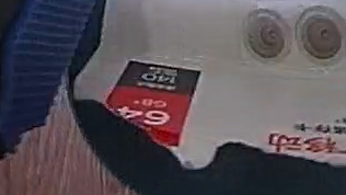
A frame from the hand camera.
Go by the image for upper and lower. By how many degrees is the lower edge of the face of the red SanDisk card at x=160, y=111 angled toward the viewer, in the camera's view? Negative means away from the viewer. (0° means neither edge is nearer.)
51
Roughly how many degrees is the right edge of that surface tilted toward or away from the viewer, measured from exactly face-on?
Away by 4°.
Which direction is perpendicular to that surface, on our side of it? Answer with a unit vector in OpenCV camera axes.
(0.05, -0.79, -0.61)
